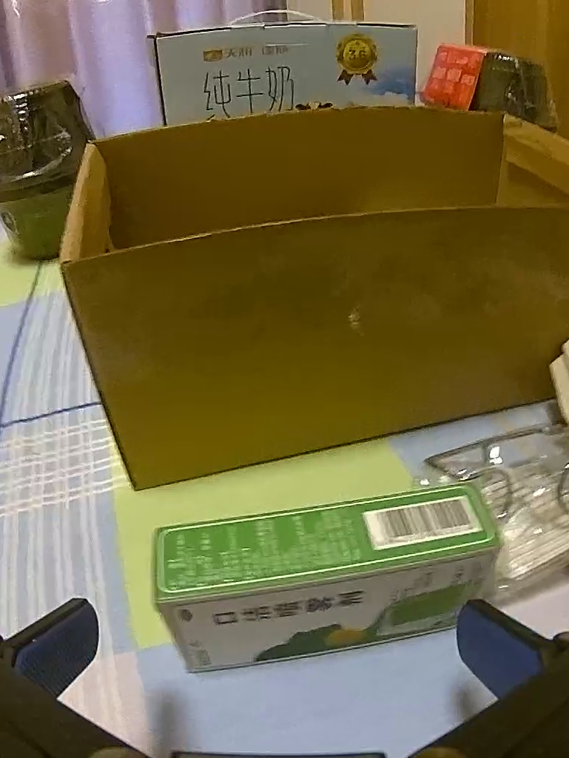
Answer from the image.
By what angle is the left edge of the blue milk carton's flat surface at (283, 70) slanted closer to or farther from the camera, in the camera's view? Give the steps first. Normal (right, down, forward): [0.30, 0.56, -0.77]
Result: 18° closer to the camera
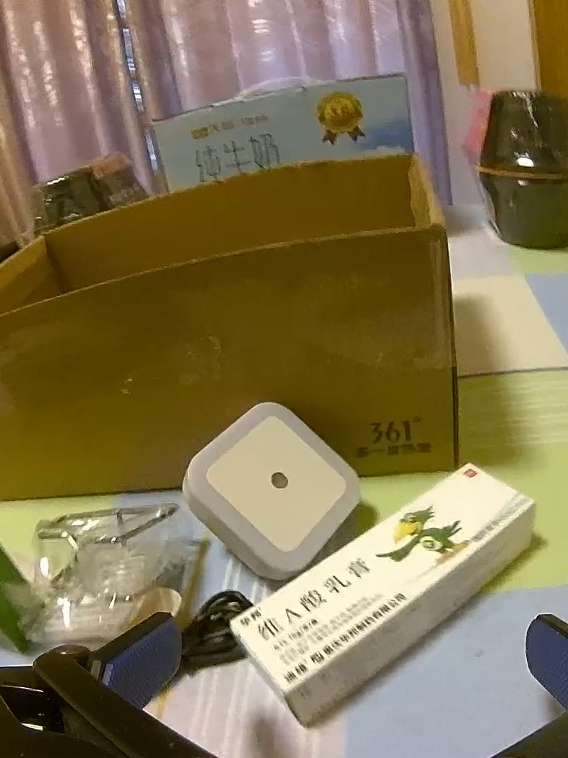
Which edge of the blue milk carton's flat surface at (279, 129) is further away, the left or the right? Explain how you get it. Normal (right, down, forward): [-0.12, 0.49, -0.86]
Result: the left edge
